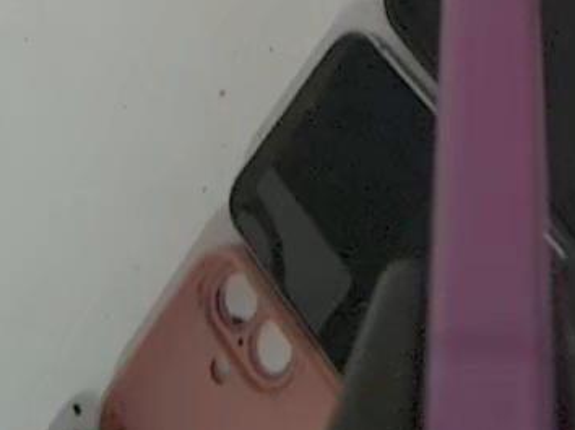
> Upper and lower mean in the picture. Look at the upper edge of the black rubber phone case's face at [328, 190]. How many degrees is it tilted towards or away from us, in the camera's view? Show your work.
Normal (right, down, forward): x=-0.52, y=0.10, z=-0.85
Result: 6 degrees towards us.
